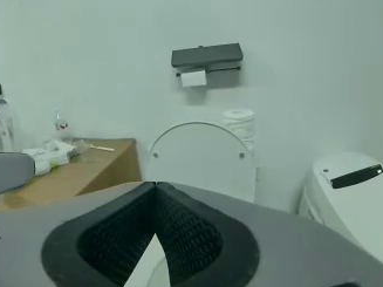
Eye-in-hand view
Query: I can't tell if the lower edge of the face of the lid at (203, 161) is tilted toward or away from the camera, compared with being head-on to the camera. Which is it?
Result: away from the camera
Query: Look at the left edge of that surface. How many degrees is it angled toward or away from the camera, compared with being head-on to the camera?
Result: 6° away from the camera
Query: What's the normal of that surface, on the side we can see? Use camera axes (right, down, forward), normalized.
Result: [-0.16, 0.28, -0.95]
